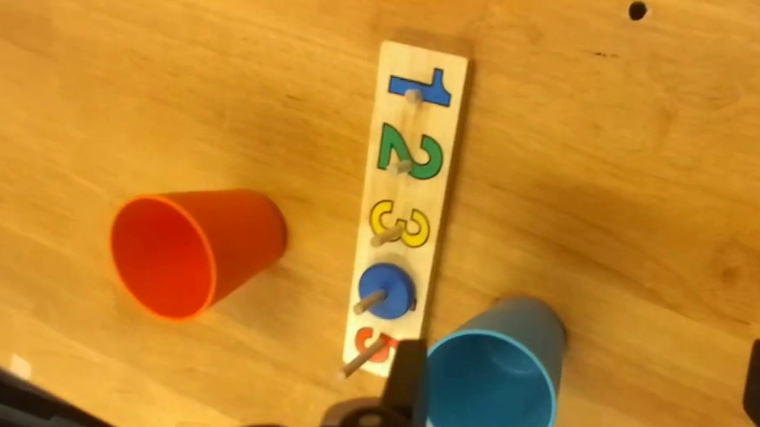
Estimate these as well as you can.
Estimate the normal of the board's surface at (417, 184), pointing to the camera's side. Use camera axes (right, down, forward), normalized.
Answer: [-0.44, 0.19, -0.88]
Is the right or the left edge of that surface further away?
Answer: left
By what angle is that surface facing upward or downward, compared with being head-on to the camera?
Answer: 9° down
